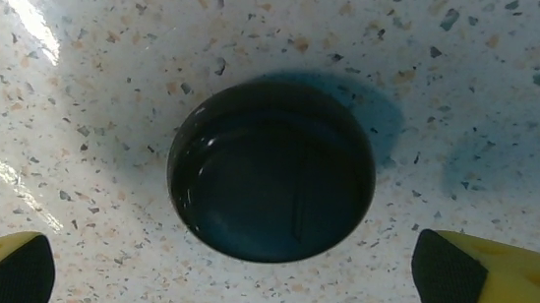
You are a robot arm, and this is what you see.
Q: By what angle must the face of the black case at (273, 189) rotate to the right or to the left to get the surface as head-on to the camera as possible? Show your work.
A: Normal (right, down, forward): (0.02, 0.53, -0.85)
Result: turn it left by 2 deg
